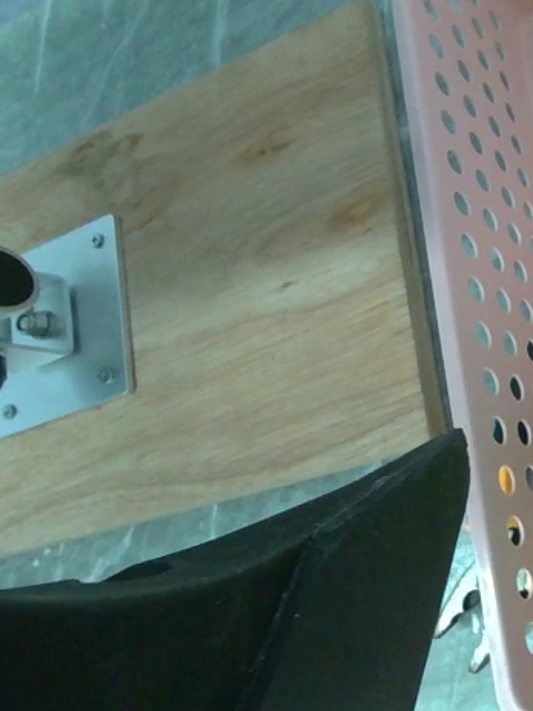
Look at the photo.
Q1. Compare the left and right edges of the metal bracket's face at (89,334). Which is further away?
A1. the left edge

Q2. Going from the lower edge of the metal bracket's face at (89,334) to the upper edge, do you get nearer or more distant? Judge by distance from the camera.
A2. more distant

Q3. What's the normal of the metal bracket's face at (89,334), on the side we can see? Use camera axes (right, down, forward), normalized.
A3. x=-0.74, y=-0.10, z=-0.67

